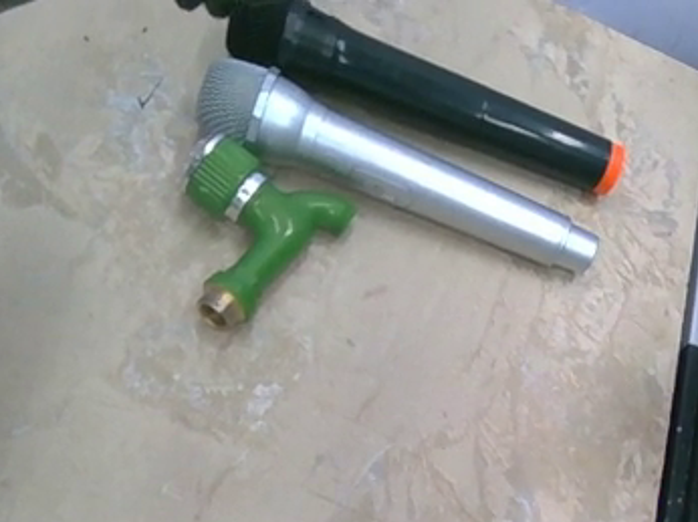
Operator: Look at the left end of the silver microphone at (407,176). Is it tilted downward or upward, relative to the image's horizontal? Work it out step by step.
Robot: Ends: left (202,86); right (594,259)
Result: Up
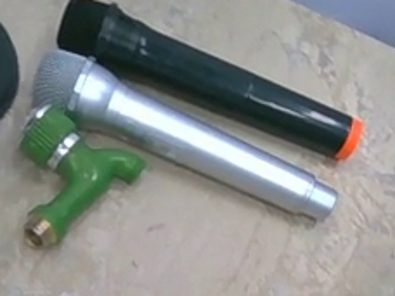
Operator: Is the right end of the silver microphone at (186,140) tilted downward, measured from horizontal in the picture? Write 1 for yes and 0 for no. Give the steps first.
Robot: Ends: right (332,208); left (37,71)
Result: 1
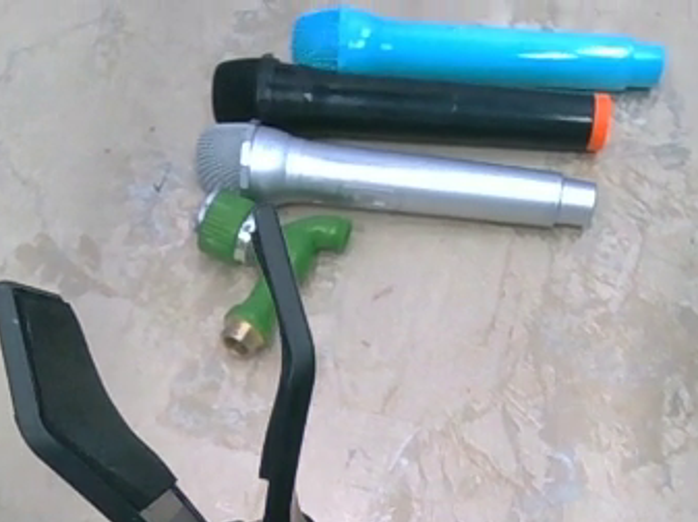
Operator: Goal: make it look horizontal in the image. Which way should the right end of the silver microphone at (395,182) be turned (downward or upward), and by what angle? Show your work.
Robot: Ends: right (593,208); left (197,158)
Result: Turn it 7 deg up
